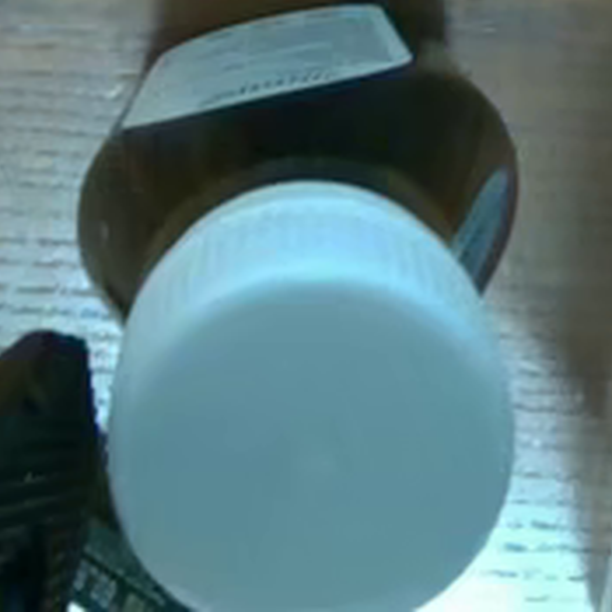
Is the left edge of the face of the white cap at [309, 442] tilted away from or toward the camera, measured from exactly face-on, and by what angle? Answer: Away from the camera by 1 deg
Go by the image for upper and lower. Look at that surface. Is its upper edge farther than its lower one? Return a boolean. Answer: False
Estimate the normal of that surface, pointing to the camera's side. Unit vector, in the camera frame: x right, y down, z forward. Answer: (-0.02, 0.33, -0.94)
